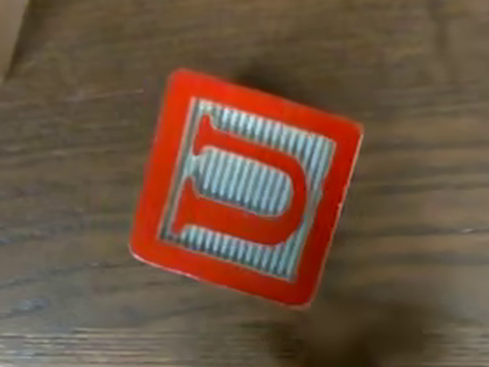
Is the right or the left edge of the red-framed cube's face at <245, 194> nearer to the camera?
Right.

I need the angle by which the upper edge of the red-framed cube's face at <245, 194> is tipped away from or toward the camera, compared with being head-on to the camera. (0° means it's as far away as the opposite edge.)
Toward by 1 degree.

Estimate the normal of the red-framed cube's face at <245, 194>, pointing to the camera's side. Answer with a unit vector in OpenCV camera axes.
[-0.17, 0.00, -0.98]

